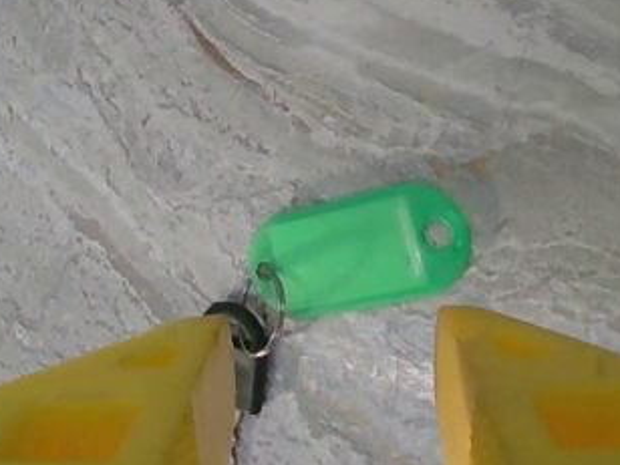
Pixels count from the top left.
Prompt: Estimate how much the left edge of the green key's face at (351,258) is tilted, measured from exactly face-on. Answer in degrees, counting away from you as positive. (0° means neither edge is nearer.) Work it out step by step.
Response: Normal (right, down, forward): (-0.43, 0.18, -0.88)
Result: 23

